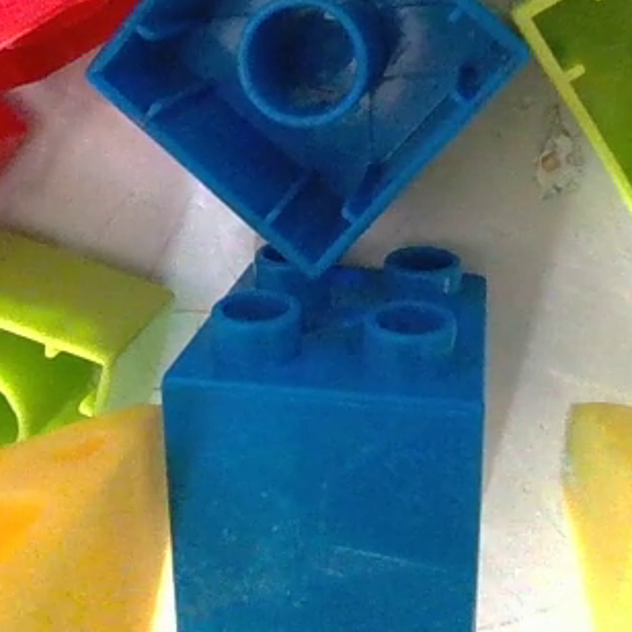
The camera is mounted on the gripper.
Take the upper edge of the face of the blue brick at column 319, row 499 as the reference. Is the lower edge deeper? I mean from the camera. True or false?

true

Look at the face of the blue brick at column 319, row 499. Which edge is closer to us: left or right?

right

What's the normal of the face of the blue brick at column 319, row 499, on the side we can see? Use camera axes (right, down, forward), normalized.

(-0.21, 0.43, -0.88)

